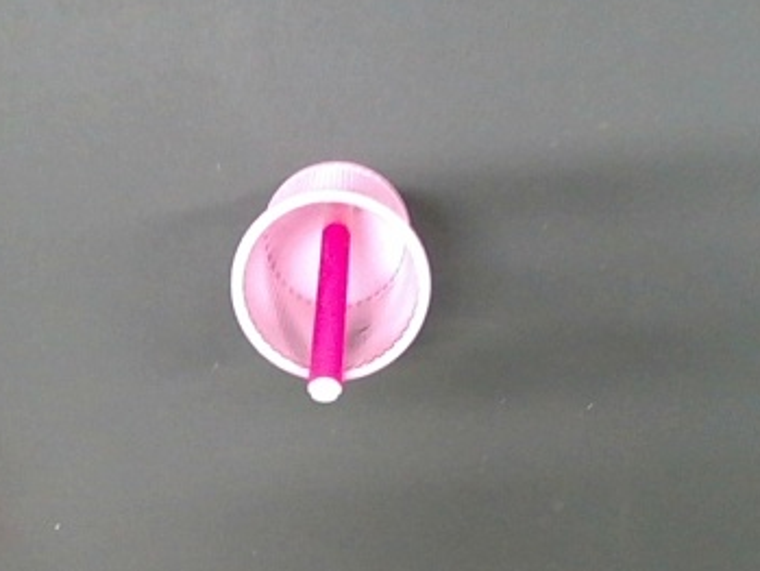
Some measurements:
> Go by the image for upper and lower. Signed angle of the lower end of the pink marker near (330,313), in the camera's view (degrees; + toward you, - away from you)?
37
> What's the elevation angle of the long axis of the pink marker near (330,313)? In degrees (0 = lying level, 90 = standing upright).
55 degrees.
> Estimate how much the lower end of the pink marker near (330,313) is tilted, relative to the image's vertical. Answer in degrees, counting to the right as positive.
-4
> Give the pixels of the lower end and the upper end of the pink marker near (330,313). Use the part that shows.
(324,402) and (336,222)
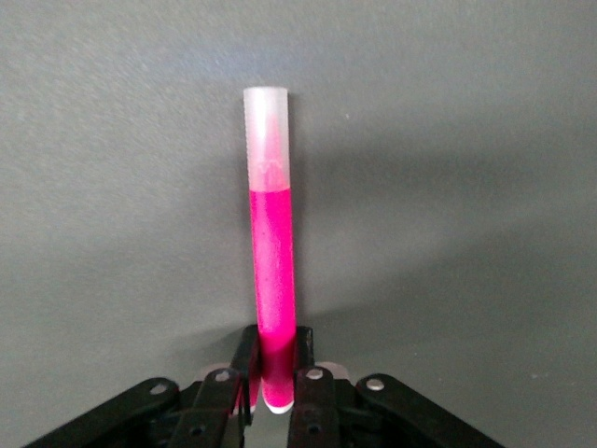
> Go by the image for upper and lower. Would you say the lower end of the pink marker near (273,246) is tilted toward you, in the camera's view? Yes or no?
No.
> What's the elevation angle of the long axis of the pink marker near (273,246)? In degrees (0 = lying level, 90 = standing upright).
2 degrees.
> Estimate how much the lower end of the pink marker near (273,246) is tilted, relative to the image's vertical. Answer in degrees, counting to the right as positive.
2
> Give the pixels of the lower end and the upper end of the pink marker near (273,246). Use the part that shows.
(280,413) and (266,87)
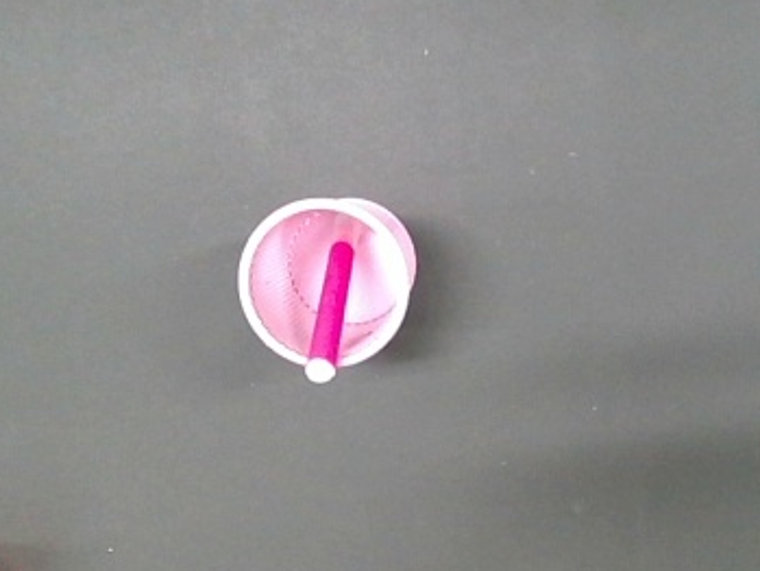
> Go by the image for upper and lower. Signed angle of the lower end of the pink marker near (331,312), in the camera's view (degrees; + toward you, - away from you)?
45
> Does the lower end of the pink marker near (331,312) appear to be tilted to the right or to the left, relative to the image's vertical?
To the left.
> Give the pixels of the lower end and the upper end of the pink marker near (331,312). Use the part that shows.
(319,383) and (343,242)
